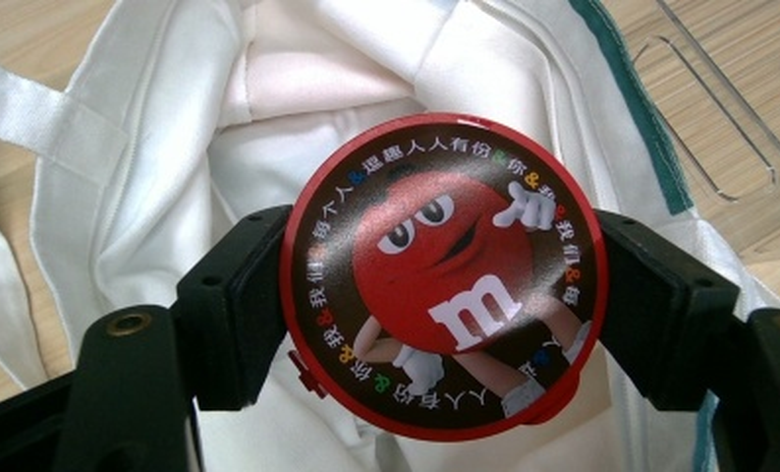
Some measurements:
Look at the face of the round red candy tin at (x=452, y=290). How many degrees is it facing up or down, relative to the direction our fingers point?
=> up by 24 degrees
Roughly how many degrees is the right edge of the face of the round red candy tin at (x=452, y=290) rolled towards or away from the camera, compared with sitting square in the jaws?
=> 0 degrees
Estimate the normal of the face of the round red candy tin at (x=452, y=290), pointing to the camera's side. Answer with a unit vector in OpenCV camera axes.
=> [-0.04, -0.12, -0.99]
